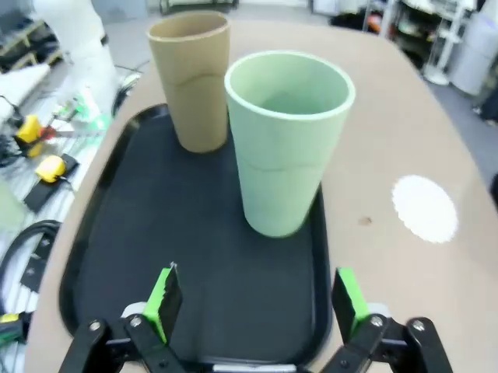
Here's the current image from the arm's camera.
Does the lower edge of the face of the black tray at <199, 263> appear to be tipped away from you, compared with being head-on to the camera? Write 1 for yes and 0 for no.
0
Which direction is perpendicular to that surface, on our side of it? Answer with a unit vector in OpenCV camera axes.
[0.00, -0.61, -0.79]
